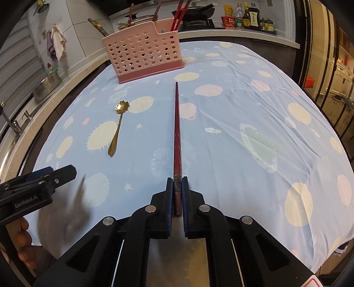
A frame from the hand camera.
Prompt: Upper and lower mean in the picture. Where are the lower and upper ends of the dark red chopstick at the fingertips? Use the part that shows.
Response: (177, 216) and (176, 82)

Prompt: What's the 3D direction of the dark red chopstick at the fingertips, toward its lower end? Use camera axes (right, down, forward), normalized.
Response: x=0.00, y=0.76, z=-0.65

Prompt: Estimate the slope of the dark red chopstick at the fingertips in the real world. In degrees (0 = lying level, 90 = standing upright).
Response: 1 degree.

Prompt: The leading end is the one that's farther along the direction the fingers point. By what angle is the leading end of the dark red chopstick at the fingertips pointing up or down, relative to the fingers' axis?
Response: Up by 37 degrees.

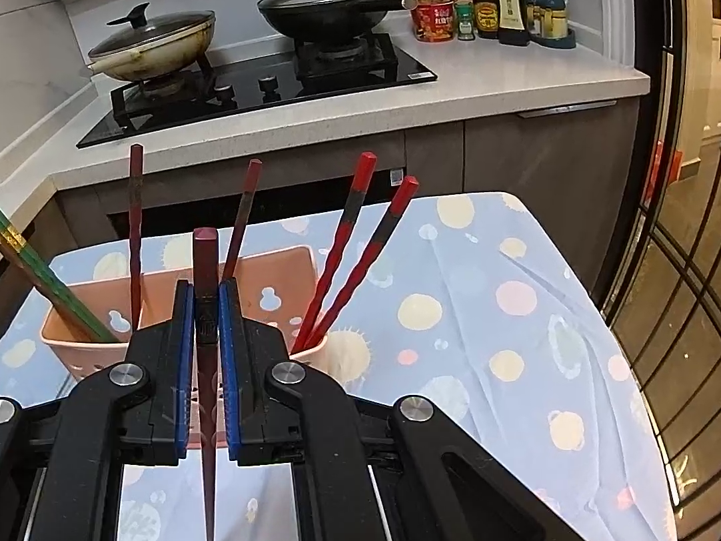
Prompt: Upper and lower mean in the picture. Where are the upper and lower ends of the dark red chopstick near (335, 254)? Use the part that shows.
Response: (370, 152) and (294, 354)

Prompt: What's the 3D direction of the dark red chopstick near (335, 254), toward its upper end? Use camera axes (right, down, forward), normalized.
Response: x=0.34, y=-0.82, z=-0.46

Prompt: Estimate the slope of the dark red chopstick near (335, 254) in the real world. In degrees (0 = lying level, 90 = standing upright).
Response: 64 degrees.

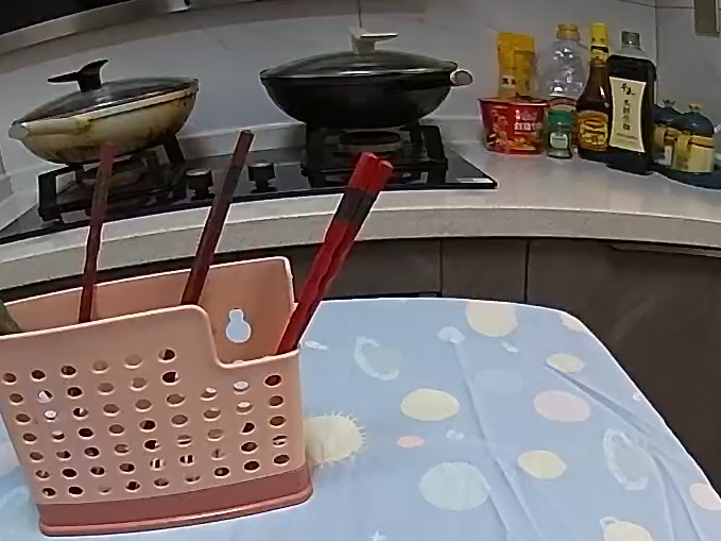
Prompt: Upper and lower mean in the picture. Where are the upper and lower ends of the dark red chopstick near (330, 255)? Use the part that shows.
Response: (379, 156) and (283, 356)

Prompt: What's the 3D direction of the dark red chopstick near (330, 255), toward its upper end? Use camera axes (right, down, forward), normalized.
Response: x=0.44, y=-0.88, z=-0.20

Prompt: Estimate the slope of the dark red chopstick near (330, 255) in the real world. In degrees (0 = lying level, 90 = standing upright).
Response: 61 degrees.

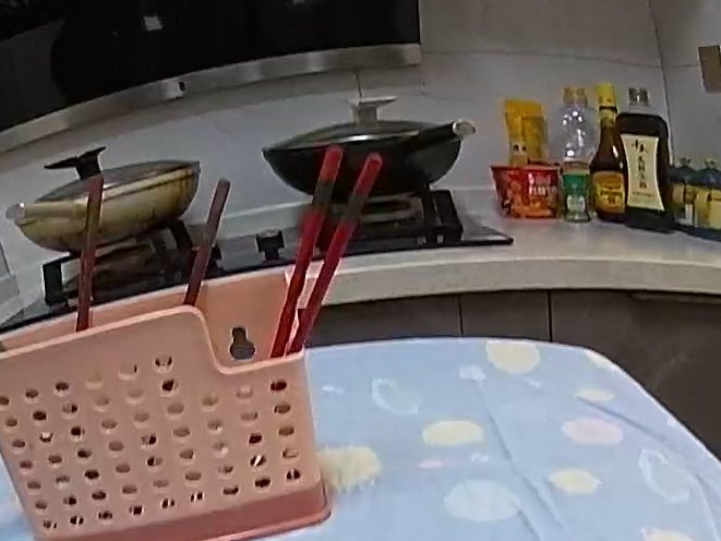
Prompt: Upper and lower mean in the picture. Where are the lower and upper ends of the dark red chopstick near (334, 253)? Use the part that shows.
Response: (292, 355) and (377, 153)

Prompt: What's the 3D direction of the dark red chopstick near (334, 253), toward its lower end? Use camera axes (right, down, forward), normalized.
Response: x=-0.39, y=0.91, z=0.14

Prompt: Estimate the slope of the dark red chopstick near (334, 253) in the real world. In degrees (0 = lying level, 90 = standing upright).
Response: 60 degrees.

